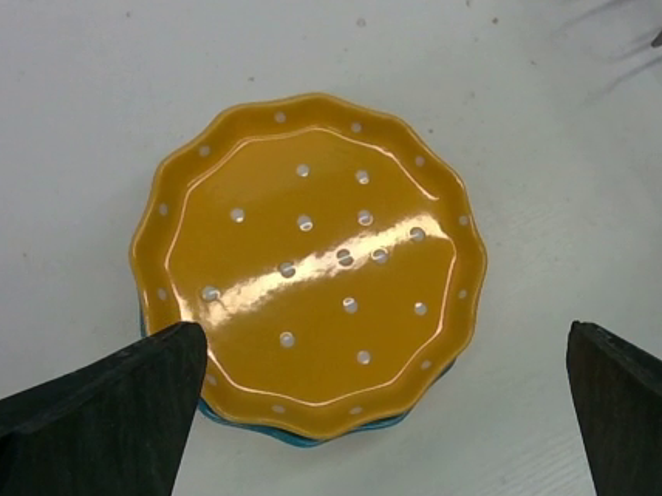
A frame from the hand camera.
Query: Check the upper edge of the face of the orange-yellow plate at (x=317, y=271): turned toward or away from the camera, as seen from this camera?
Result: away from the camera
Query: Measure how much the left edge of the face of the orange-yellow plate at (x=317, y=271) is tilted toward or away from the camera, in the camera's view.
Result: toward the camera by 3 deg
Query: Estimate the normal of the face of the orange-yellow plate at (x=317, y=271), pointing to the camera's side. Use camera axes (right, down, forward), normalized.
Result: [0.08, -0.22, -0.97]
